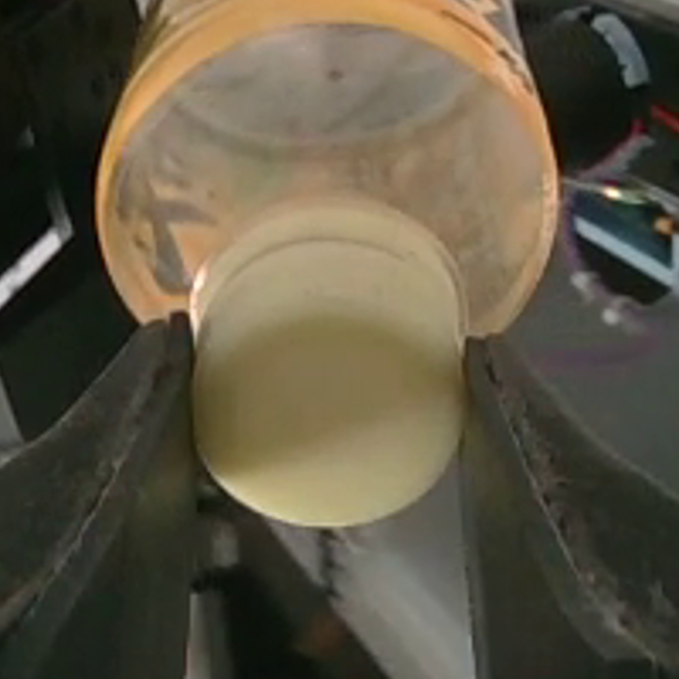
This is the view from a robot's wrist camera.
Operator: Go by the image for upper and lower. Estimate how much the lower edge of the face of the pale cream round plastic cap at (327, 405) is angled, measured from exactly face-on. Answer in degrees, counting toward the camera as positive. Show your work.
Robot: Normal (right, down, forward): x=0.02, y=0.39, z=-0.92
Result: -26
